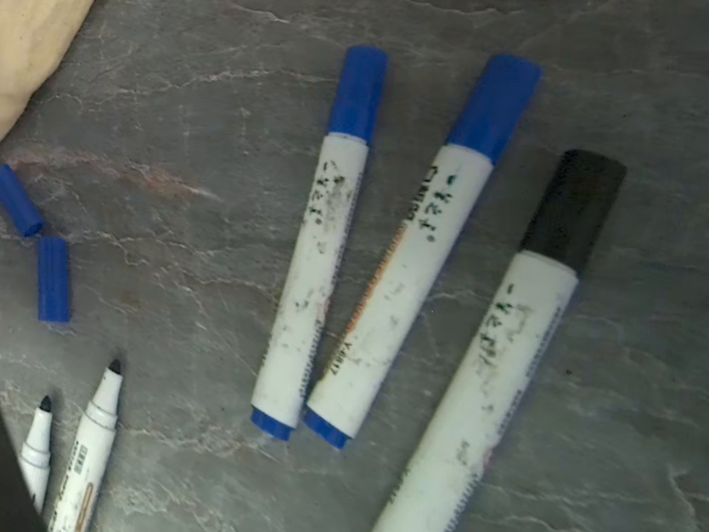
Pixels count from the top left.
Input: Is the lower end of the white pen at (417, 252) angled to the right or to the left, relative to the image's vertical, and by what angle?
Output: to the left by 27°
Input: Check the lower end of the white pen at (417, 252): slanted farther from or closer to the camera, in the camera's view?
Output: closer to the camera
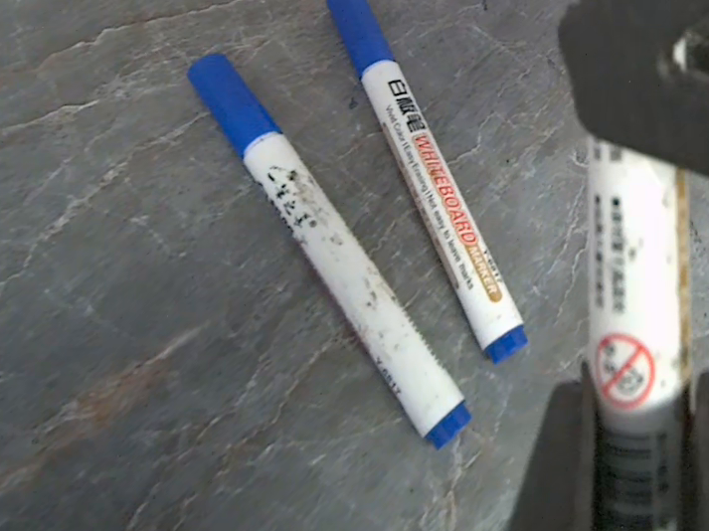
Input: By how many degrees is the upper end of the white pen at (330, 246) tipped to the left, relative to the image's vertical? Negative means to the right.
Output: 34
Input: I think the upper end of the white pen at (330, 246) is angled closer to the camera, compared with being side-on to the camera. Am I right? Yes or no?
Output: no
